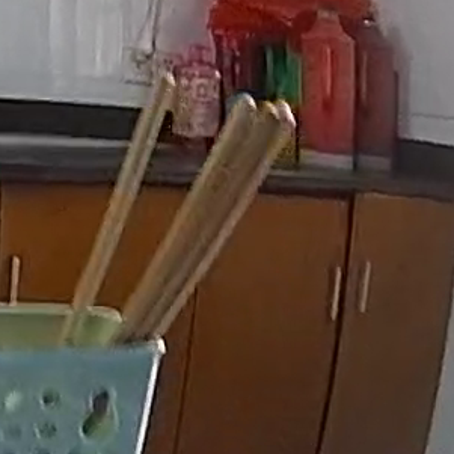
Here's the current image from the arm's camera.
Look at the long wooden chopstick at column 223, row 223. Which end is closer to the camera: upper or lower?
Upper
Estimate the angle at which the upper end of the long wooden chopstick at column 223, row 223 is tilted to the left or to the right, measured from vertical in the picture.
29° right
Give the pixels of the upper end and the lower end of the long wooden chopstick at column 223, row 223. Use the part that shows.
column 285, row 103 and column 154, row 340
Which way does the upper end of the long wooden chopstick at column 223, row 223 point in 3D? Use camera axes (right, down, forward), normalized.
x=0.50, y=-0.83, z=-0.25
